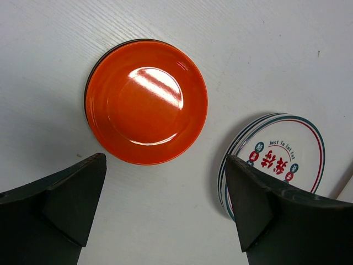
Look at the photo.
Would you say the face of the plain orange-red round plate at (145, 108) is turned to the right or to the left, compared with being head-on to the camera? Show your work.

Normal (right, down, forward): (0.31, 0.22, -0.92)
Result: To the right

